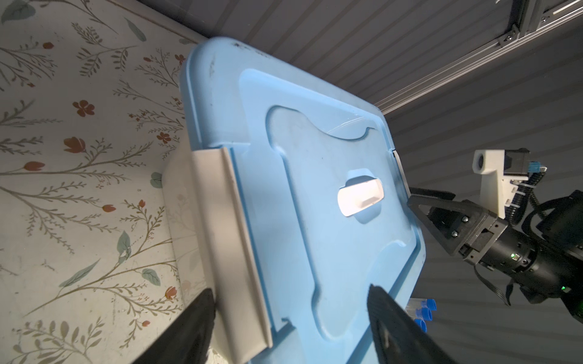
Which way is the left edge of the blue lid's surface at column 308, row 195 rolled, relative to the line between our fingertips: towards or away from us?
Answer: Towards us
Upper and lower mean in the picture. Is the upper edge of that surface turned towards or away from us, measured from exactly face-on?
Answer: Away from us
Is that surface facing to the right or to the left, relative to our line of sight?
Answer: To the right
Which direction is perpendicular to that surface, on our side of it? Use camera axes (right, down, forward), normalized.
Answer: (0.71, -0.24, -0.66)
